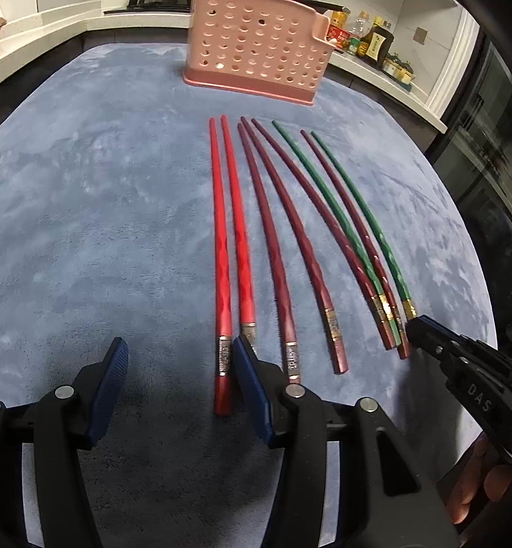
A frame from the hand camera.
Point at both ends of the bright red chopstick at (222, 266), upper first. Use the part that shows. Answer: (211, 117) and (222, 415)
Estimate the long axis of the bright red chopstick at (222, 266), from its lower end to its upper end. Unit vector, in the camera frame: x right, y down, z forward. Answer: x=-0.09, y=-0.90, z=0.43
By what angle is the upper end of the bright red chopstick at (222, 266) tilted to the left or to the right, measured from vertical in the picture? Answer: To the left by 2 deg
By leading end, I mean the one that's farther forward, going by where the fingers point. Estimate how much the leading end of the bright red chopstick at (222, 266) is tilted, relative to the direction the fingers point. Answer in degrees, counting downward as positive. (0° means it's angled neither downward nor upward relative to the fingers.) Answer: -48
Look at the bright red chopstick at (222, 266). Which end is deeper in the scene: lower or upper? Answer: The upper end
